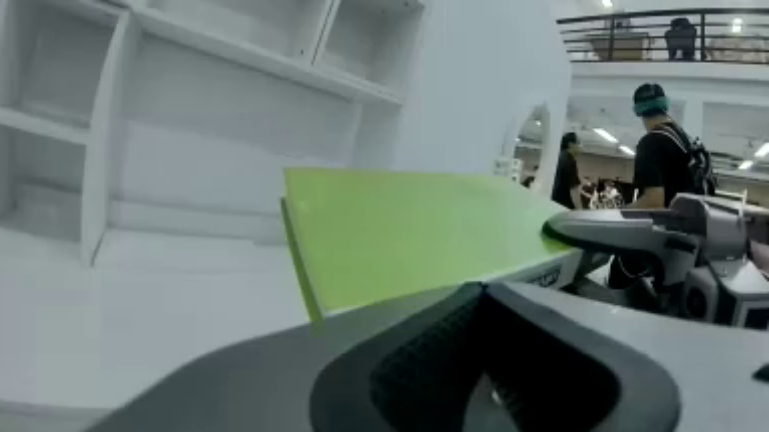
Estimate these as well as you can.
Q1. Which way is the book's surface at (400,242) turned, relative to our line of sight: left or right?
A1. Right.

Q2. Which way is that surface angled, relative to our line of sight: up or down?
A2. Up.

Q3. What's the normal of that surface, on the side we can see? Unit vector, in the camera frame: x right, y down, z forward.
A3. (0.12, -0.90, -0.41)

